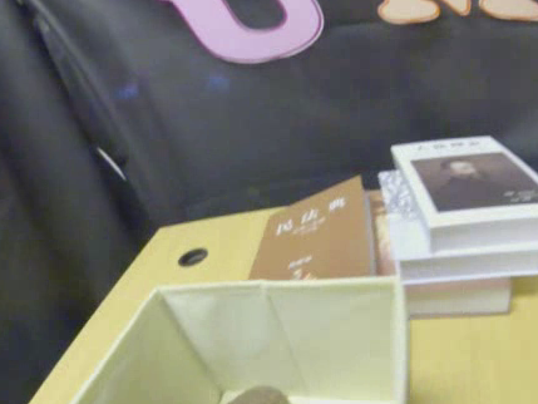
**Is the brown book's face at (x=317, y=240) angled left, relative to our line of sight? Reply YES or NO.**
YES

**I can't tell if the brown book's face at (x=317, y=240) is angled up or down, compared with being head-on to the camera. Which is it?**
up

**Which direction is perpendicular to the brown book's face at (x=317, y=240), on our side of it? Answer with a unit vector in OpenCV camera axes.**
(-0.58, -0.76, -0.30)

